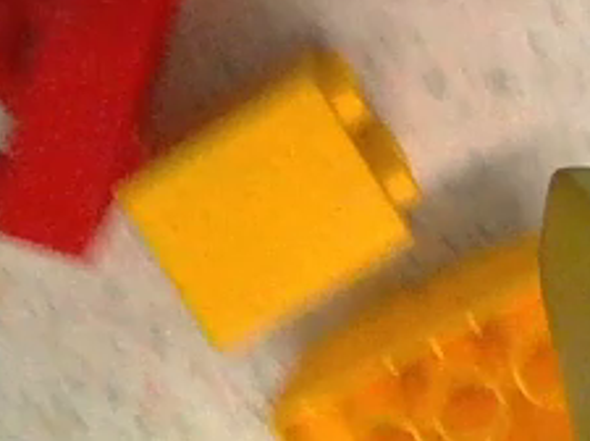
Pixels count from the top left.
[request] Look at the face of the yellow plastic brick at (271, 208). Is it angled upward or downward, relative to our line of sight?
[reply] Down
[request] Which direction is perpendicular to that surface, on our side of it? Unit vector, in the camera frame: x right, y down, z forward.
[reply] x=0.02, y=0.33, z=-0.94
